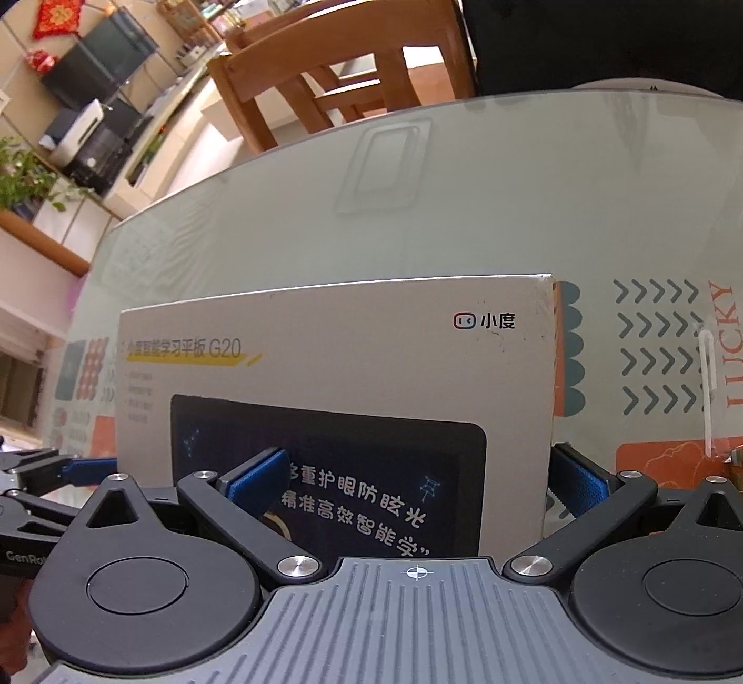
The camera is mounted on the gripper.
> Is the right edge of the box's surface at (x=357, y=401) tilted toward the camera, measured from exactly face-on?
Yes.
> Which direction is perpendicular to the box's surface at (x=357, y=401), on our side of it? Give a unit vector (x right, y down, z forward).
[-0.44, -0.14, -0.89]
